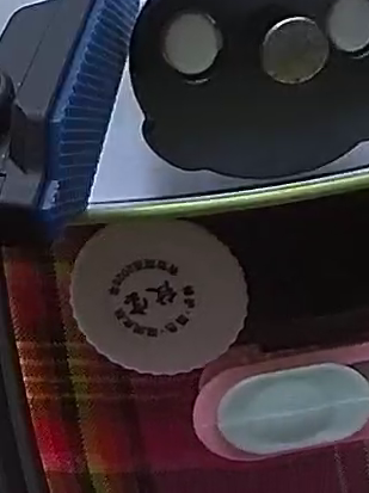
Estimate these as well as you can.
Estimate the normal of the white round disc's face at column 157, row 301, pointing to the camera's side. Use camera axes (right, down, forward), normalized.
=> [0.03, 0.09, -1.00]
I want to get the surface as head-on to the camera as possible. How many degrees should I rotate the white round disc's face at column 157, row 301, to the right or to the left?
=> 0 degrees
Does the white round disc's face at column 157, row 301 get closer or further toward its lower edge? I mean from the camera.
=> further
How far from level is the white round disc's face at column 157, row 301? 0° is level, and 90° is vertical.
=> 2 degrees
